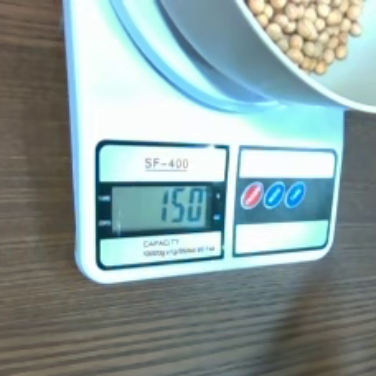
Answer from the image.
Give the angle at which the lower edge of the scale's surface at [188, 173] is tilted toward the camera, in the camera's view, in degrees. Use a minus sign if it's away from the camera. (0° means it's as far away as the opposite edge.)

-4

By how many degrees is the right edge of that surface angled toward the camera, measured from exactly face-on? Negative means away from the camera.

-31

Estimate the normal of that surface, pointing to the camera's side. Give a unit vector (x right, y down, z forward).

x=0.51, y=0.07, z=-0.86

